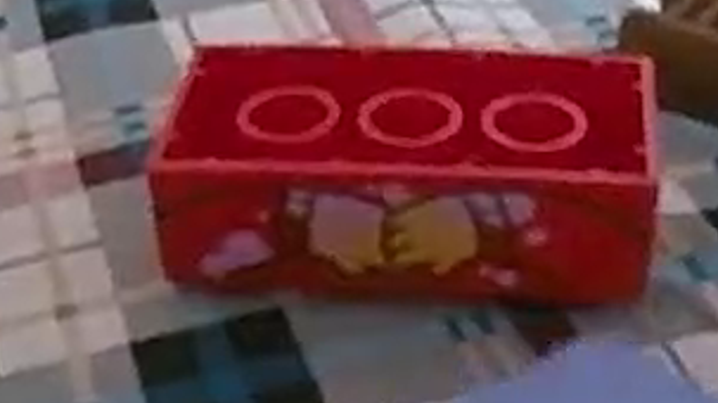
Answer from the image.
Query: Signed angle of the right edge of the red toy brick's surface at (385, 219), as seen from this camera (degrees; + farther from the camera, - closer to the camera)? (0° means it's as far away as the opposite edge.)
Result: -6
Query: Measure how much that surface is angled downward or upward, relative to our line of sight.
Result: Down by 37°.
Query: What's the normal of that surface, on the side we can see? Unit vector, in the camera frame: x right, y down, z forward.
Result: [-0.10, 0.59, -0.80]
